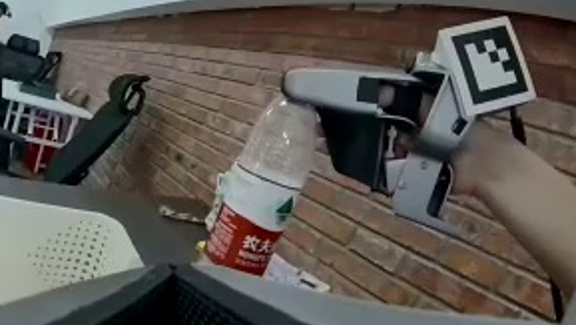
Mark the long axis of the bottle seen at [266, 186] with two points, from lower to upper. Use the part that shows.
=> [230, 270] and [297, 101]
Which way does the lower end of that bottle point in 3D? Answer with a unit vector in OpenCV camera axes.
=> [-0.35, 0.94, 0.02]
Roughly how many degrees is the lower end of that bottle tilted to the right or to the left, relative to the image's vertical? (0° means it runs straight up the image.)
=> 22° left
